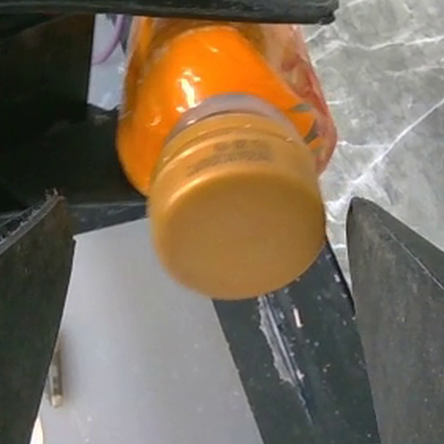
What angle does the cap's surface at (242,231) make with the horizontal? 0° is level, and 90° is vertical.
58 degrees
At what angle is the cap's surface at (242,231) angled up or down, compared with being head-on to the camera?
down by 40 degrees
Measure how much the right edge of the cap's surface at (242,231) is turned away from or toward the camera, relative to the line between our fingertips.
away by 5 degrees
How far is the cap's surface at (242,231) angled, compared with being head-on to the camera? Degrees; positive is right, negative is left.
7
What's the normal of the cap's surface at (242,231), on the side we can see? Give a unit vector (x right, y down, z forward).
x=0.06, y=0.63, z=-0.77
